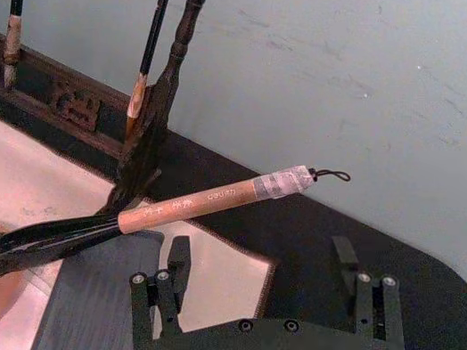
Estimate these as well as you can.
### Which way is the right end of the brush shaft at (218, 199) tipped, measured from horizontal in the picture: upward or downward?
up

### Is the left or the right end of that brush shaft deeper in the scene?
left

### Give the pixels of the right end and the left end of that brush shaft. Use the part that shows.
(312, 175) and (118, 224)

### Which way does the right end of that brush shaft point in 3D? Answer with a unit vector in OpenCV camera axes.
x=0.96, y=-0.24, z=-0.12

